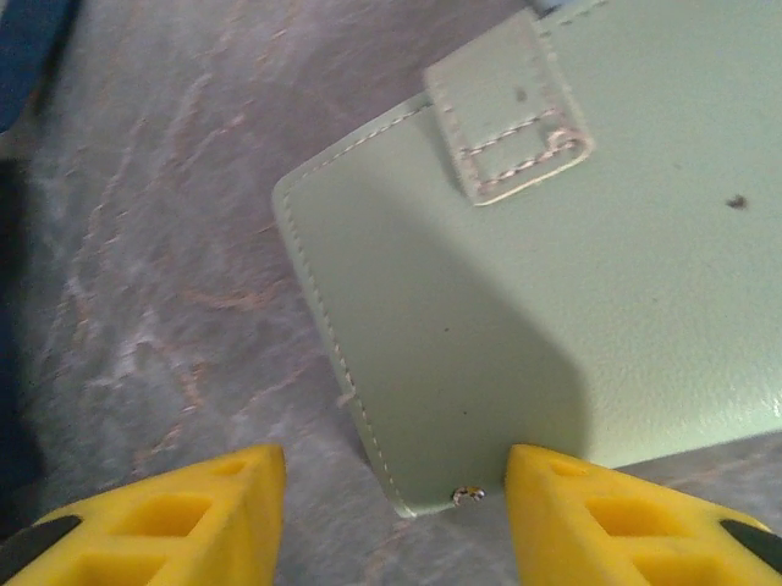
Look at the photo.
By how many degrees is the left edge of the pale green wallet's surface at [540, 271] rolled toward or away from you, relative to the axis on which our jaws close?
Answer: away from me by 20 degrees
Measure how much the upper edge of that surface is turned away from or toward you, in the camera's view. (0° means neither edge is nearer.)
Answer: away from me by 3 degrees
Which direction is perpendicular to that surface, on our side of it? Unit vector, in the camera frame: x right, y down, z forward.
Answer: (-0.36, 0.00, -0.93)
